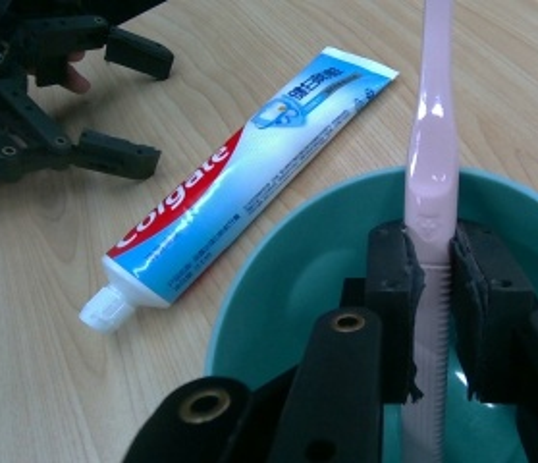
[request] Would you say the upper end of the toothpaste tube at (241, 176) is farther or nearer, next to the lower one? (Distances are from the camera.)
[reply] Farther
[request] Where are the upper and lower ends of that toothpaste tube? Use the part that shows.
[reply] (372, 43) and (92, 328)
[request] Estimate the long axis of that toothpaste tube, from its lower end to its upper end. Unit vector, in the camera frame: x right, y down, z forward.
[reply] (0.62, -0.74, 0.26)
